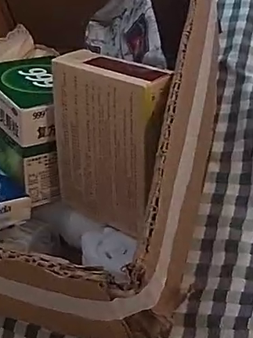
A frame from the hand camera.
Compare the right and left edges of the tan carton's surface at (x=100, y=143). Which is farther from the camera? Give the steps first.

Normal (right, down, forward): x=-0.55, y=0.42, z=-0.72
Result: left

